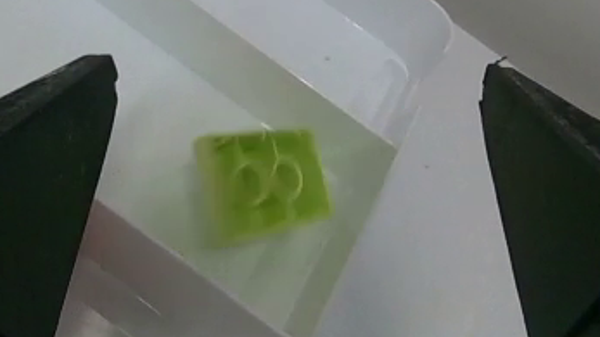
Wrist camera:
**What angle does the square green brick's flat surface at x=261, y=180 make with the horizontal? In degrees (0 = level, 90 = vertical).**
10°.

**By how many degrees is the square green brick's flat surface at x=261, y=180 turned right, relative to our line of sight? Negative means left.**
19

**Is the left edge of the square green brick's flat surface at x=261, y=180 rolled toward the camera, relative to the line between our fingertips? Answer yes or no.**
Yes.

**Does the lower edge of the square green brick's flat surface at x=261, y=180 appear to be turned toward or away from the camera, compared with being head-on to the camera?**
Toward.

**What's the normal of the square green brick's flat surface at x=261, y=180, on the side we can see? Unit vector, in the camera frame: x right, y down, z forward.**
x=0.35, y=-0.32, z=-0.88

